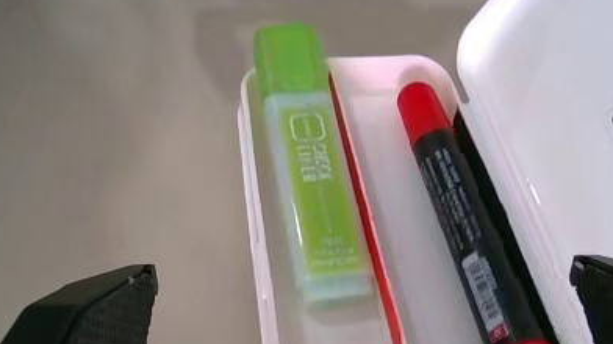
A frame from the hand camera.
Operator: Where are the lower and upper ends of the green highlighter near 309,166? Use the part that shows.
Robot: 337,303 and 281,24
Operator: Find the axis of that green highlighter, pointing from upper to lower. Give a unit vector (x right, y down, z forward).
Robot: x=0.17, y=0.84, z=-0.51
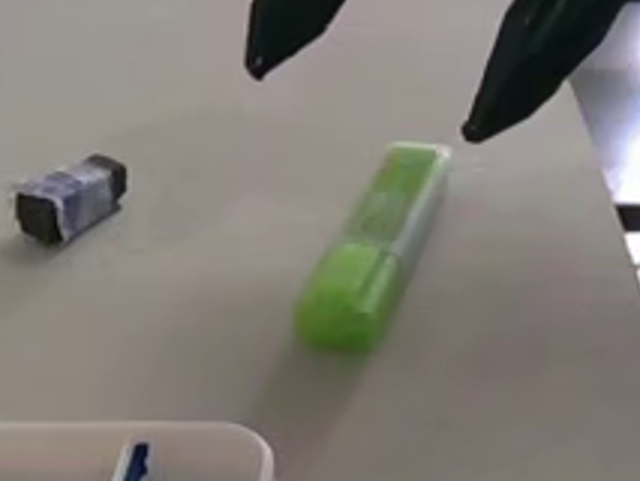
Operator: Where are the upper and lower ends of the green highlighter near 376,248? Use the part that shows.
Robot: 432,140 and 323,352
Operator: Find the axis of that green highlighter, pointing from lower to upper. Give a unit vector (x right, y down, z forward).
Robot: x=0.29, y=-0.48, z=0.83
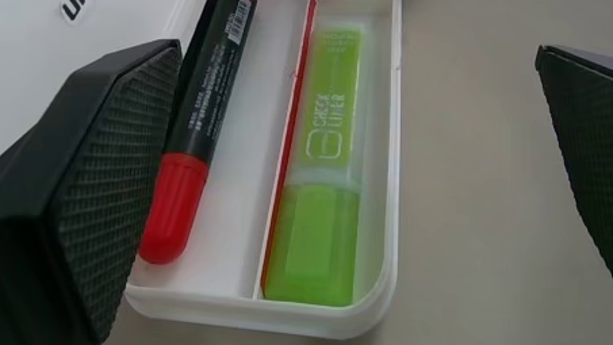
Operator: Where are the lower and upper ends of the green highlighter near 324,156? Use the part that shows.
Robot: 307,304 and 340,23
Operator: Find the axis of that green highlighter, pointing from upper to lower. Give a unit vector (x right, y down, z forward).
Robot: x=-0.12, y=0.85, z=-0.52
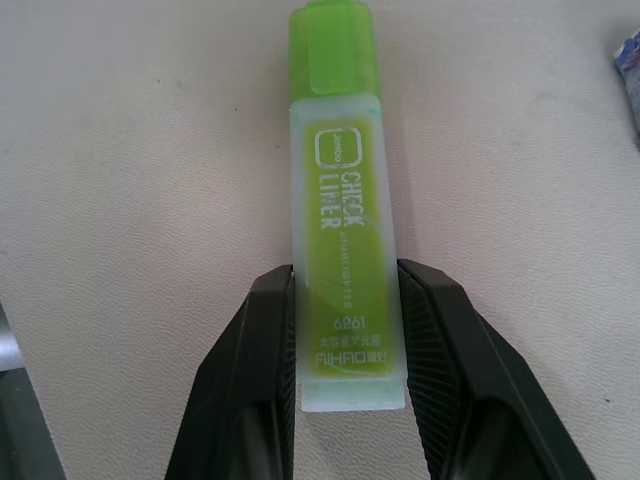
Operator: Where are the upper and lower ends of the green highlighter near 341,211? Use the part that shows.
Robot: 329,0 and 352,410
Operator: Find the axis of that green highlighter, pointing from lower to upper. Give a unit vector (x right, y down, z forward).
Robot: x=-0.04, y=-0.97, z=0.25
